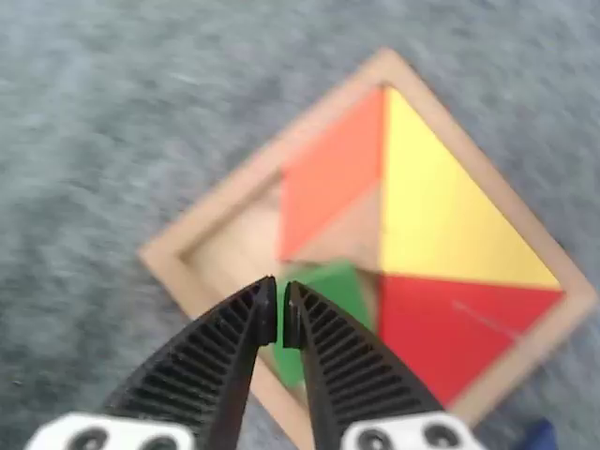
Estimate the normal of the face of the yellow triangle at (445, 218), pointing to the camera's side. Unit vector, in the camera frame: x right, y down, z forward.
(0.04, -0.07, -1.00)

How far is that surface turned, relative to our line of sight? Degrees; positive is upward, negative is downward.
5

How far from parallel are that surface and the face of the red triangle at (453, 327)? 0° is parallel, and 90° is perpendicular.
1 degree.

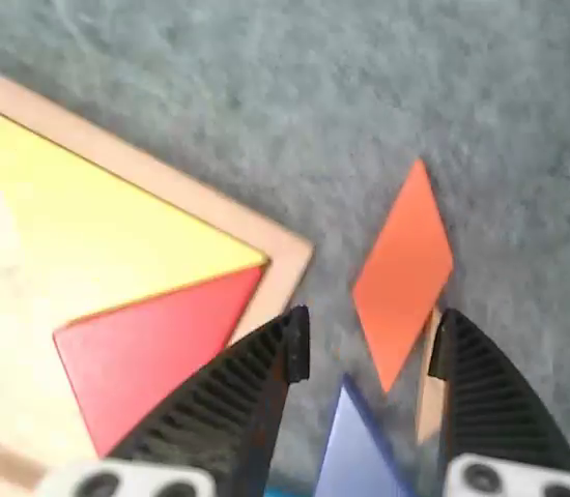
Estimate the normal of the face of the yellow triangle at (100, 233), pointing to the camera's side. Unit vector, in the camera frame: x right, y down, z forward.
(-0.11, 0.14, -0.98)

